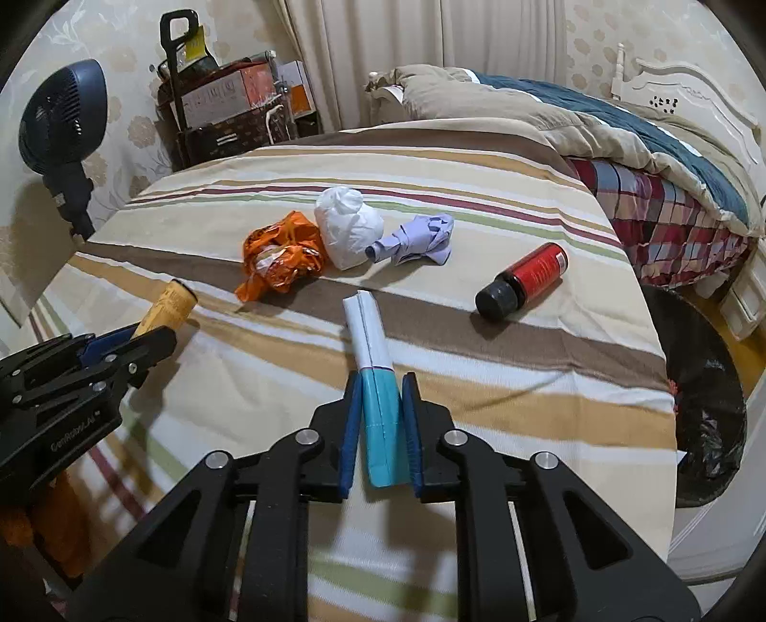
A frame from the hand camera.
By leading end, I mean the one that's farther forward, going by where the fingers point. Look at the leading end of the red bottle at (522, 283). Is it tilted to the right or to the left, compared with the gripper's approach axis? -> To the right
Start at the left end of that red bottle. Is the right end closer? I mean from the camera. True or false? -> False
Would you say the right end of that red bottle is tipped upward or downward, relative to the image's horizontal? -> Upward
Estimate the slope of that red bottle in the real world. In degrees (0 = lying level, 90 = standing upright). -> 4 degrees
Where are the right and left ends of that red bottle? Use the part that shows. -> (564, 250) and (480, 315)
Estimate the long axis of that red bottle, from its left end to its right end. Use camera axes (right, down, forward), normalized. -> x=0.83, y=-0.50, z=0.23
